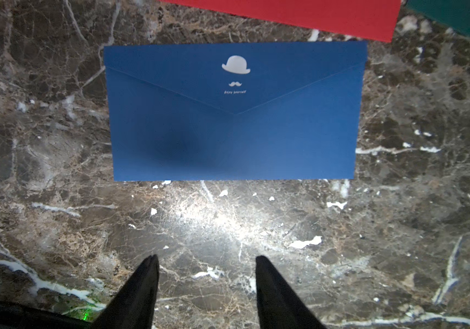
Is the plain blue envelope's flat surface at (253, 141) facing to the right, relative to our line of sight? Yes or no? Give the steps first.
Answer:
Normal (right, down, forward): (0.16, 0.19, -0.97)
Result: yes
